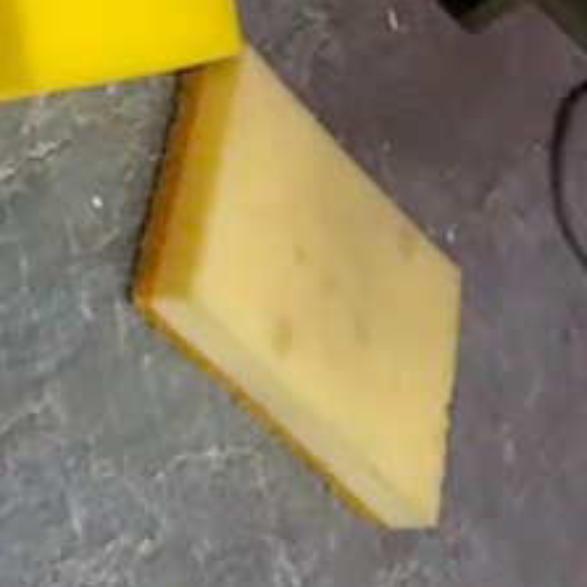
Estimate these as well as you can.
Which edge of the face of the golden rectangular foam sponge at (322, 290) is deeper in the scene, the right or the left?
right
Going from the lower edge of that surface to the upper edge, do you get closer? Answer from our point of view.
nope
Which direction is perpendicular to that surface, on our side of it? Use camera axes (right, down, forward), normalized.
(0.82, -0.09, -0.56)
